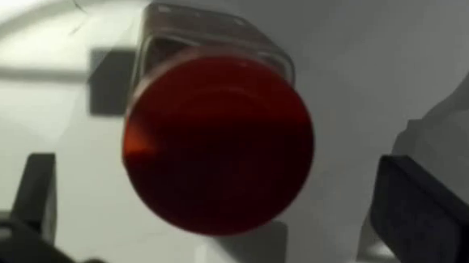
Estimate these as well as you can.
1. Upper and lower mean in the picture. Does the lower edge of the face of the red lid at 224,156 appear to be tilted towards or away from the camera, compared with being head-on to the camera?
Away from the camera.
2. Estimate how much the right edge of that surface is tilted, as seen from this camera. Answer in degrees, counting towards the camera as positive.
-6
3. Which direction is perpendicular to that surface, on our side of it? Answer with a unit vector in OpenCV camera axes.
(0.11, 0.39, -0.91)
